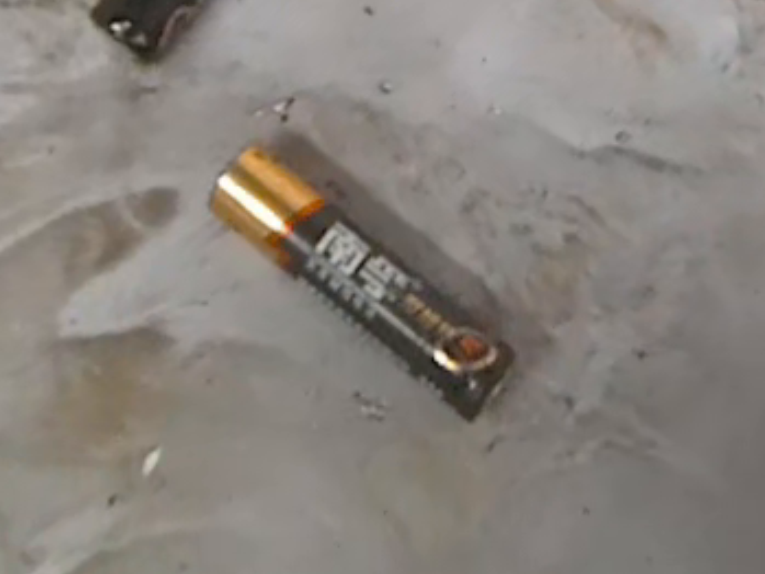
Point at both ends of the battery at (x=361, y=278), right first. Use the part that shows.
(x=496, y=389) and (x=225, y=167)

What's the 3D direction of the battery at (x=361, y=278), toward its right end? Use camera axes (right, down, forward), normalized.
x=0.79, y=0.60, z=-0.11

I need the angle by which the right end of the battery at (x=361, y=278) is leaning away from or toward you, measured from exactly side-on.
7° toward me

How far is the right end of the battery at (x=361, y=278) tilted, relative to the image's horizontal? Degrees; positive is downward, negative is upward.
39

